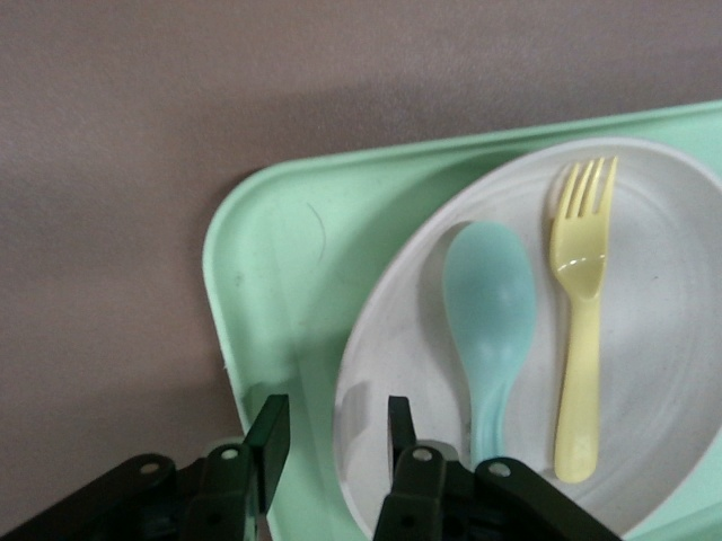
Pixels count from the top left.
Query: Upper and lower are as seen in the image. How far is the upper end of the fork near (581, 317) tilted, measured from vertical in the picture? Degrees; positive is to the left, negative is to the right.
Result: 0
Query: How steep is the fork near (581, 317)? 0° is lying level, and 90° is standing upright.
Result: 2°
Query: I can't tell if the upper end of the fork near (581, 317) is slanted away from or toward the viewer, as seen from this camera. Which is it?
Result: Toward
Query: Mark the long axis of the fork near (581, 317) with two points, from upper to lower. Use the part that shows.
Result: (582, 159) and (580, 484)
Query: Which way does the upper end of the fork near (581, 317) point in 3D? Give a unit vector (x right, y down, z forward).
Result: [-0.13, -0.96, -0.26]
